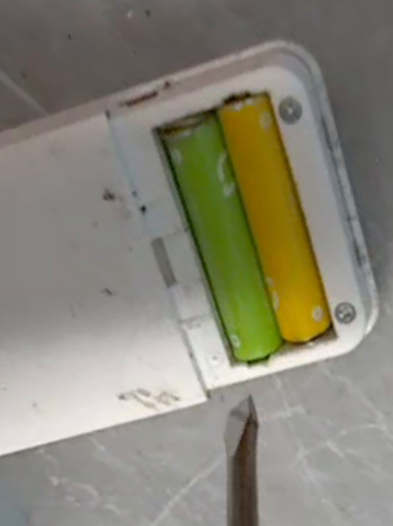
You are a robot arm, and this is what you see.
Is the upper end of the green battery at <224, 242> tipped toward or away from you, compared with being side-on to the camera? toward
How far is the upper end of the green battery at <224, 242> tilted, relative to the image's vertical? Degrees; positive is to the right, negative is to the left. -17
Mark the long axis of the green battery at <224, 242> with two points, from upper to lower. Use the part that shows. <186, 118> and <260, 360>
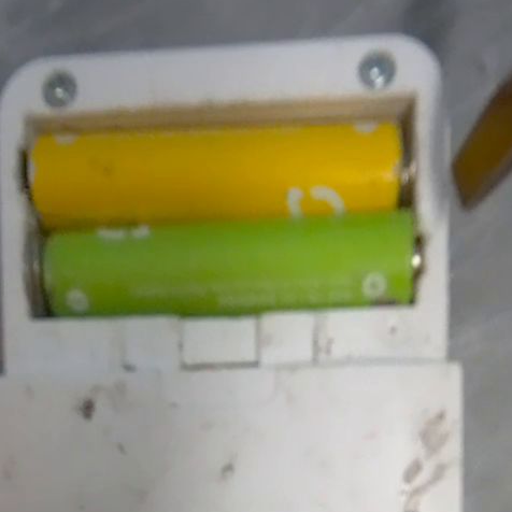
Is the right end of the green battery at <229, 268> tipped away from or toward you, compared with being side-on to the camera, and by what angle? 7° toward
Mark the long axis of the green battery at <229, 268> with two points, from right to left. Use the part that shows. <418, 257> and <41, 279>
